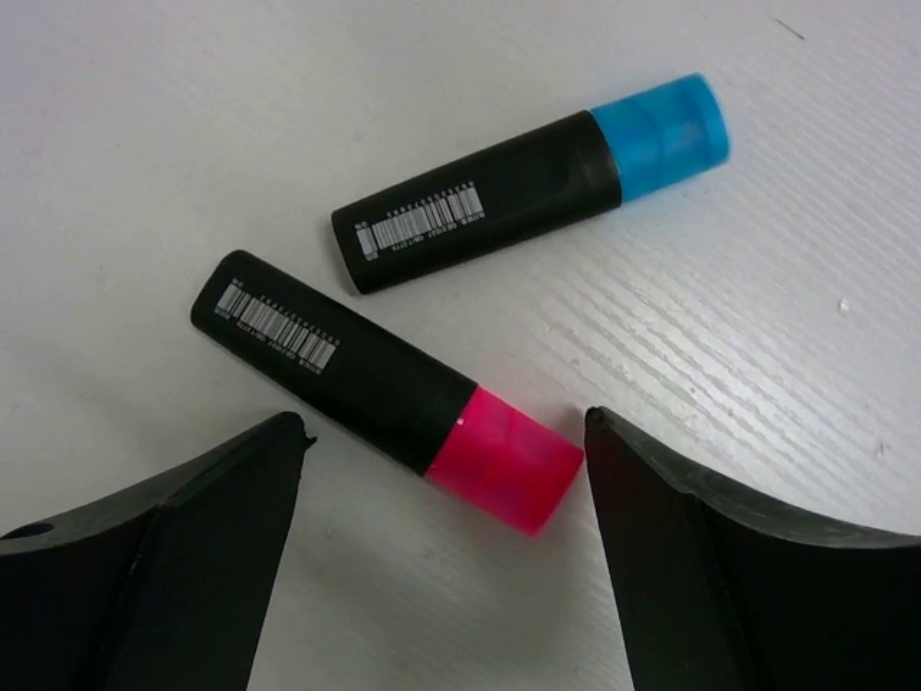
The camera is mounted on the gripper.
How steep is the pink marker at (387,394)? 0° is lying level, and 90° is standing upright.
1 degree
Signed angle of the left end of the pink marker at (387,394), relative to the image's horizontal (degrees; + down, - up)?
-32
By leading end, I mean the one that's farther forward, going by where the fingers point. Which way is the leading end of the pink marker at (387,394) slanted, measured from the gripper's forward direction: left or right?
Left
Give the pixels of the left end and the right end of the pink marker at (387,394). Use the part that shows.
(208,279) and (560,504)
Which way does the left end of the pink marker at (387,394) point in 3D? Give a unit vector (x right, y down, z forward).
(-0.85, -0.53, 0.04)
